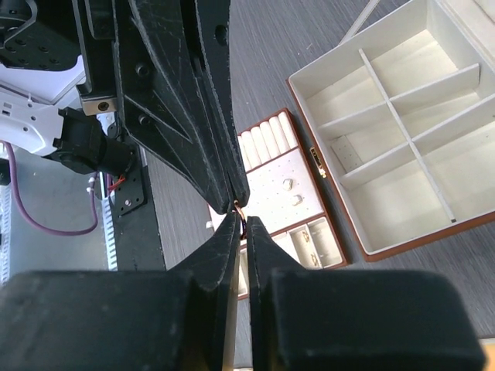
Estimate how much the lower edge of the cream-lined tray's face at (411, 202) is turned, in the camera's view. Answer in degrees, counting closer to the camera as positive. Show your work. Normal (right, down, forward): [-0.49, -0.22, -0.84]
Result: 10
